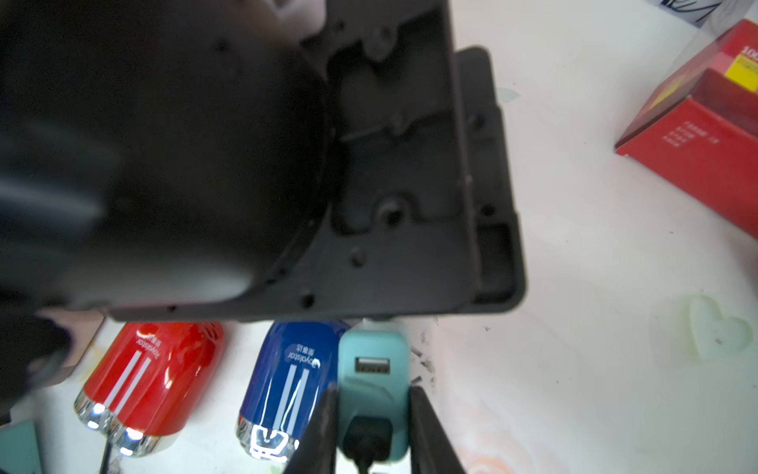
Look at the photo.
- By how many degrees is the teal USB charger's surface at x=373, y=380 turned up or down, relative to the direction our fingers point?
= 39° up
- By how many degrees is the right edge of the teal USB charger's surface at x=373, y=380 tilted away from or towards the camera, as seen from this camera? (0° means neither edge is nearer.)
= 6° towards the camera
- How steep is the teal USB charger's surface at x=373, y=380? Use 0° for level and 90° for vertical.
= 3°
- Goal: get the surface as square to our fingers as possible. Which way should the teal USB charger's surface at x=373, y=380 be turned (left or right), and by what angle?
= Turn it 8° right
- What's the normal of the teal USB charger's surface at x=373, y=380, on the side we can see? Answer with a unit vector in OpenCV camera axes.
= [-0.09, -0.25, -0.96]
